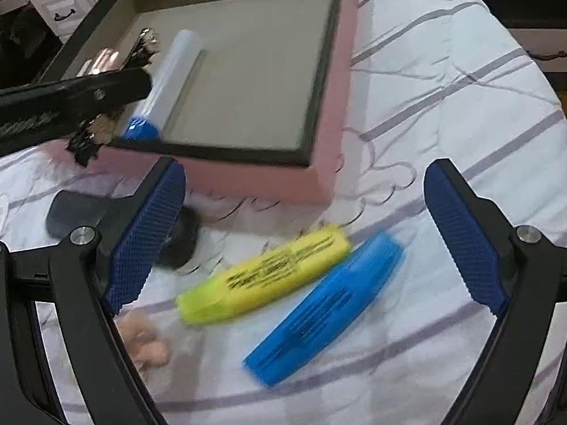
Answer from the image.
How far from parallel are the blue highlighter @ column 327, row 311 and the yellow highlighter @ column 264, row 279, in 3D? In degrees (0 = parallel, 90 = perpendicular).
18°.
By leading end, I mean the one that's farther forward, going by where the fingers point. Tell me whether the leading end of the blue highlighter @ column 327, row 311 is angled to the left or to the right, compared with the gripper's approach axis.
Right.
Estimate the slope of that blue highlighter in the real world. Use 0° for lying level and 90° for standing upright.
1°.
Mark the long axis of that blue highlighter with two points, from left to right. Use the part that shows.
column 255, row 376 and column 393, row 238
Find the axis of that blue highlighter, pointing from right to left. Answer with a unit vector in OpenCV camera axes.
(-0.69, 0.72, -0.04)
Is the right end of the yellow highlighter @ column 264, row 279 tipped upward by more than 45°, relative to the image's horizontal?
No.
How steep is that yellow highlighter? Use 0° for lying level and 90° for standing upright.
2°.
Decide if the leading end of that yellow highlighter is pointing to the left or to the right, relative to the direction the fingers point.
Right.
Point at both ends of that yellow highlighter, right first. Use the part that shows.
column 345, row 236 and column 180, row 315
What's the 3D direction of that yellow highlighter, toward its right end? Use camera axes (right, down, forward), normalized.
(0.88, -0.48, -0.05)
